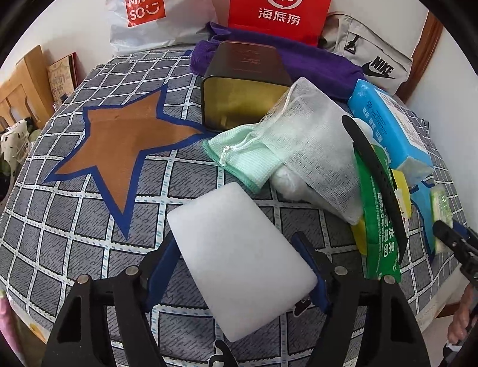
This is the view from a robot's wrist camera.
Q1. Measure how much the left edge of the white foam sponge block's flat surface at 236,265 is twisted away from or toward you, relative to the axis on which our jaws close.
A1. 1° away from me

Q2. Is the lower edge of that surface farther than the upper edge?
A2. nope

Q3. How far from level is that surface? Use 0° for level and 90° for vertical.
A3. 10°

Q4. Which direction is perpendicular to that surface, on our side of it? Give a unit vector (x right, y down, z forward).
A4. (0.00, -0.60, -0.80)

